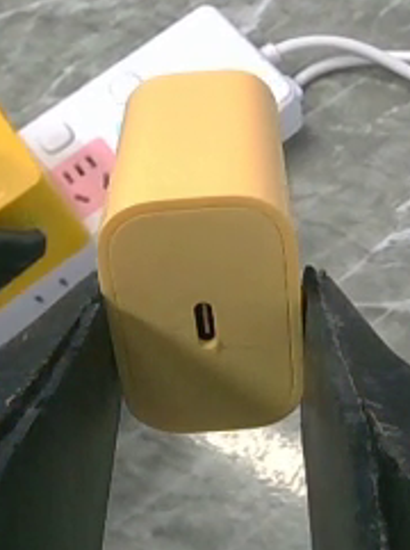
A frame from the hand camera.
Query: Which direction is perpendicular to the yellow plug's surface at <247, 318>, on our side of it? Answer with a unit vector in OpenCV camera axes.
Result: (0.01, 0.57, -0.82)
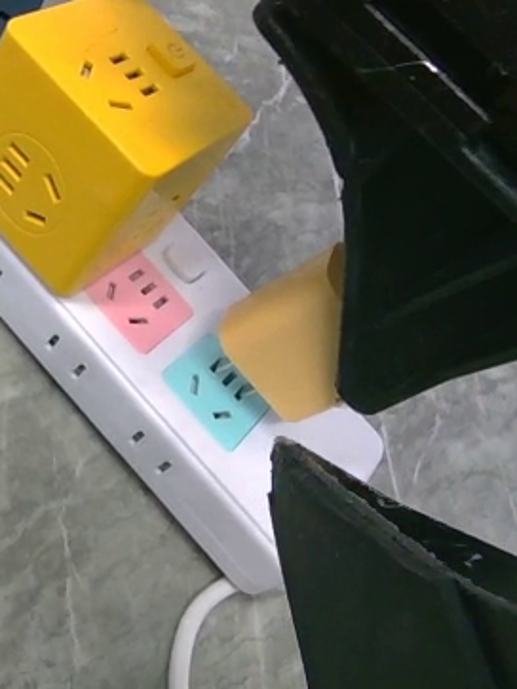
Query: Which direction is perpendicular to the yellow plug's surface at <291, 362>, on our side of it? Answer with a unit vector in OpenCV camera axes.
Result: (-0.38, 0.47, -0.80)
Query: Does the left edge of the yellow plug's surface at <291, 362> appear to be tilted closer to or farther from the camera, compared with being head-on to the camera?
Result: farther
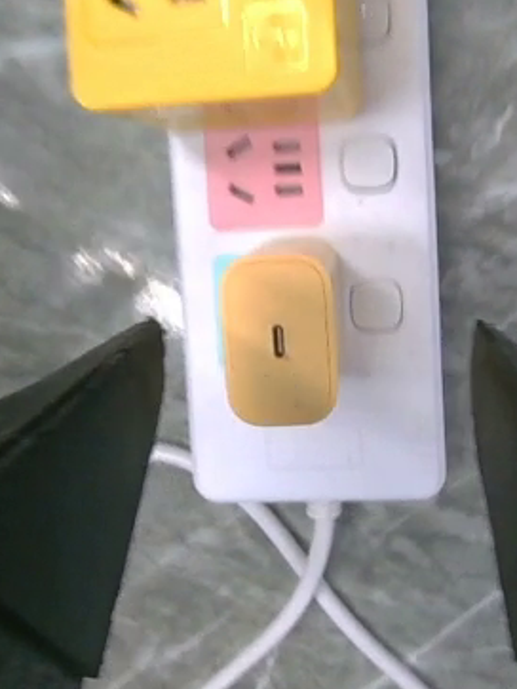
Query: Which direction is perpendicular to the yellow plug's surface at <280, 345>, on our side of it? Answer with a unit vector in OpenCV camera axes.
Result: (-0.19, 0.21, -0.96)
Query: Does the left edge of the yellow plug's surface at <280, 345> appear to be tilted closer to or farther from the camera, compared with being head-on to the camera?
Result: farther
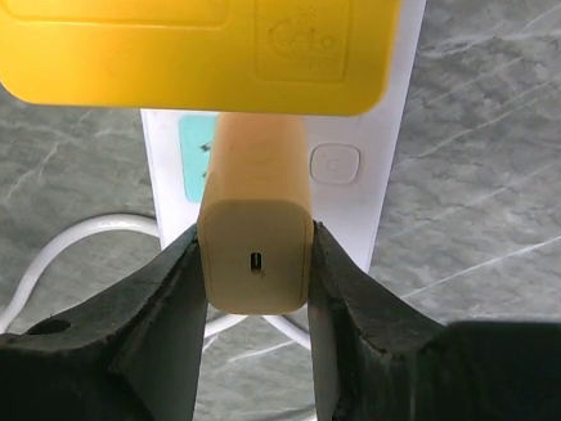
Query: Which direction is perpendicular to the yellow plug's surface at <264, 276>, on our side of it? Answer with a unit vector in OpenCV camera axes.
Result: (0.02, 0.65, -0.76)
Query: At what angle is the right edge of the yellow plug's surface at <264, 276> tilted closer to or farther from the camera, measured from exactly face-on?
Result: 0°
